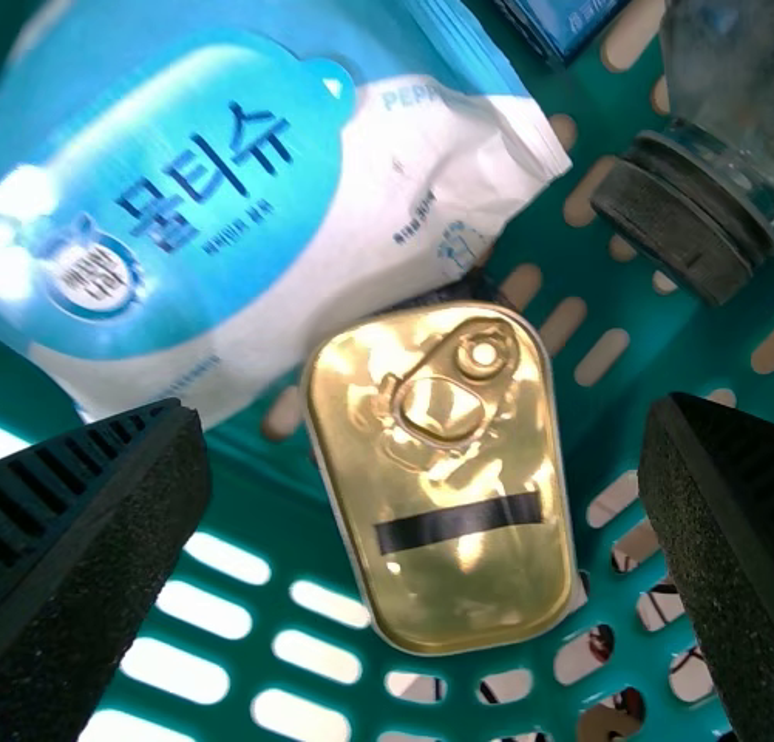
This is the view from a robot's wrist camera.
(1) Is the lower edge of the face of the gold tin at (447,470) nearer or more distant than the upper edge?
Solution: More distant
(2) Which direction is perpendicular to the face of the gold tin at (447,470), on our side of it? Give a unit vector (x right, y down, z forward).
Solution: x=-0.02, y=0.41, z=-0.91
